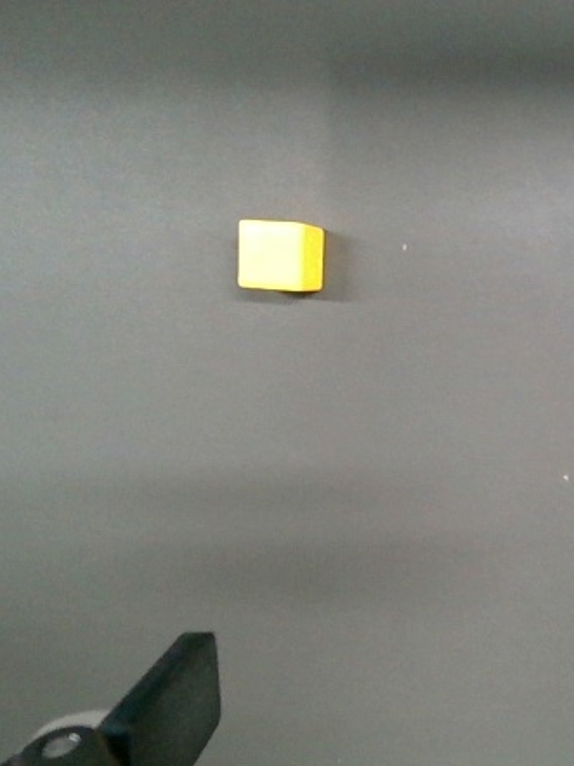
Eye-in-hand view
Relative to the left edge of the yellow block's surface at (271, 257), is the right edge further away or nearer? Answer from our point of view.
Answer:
Nearer
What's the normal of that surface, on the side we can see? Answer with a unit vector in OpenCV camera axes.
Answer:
(-0.27, 0.12, -0.96)
